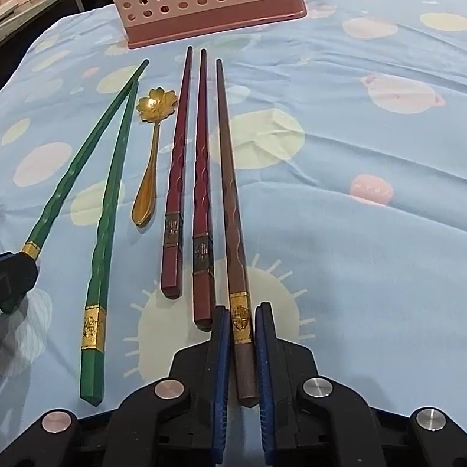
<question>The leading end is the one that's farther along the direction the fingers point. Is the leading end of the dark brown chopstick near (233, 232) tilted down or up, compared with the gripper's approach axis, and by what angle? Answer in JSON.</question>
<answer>{"direction": "up", "degrees": 35}</answer>
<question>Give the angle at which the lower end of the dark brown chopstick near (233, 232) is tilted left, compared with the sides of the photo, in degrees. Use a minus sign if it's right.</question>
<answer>-5</answer>
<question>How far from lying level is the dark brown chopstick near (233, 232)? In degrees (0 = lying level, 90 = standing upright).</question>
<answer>1 degree</answer>
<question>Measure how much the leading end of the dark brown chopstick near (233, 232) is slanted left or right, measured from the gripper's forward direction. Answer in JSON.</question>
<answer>{"direction": "left", "degrees": 6}</answer>
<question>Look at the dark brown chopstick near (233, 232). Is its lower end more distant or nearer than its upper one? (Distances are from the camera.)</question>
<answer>nearer</answer>
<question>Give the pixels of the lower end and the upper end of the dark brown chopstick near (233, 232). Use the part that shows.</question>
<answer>(249, 406) and (218, 59)</answer>
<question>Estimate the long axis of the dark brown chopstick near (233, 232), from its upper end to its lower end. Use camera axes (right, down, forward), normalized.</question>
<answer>(0.07, 0.77, -0.63)</answer>
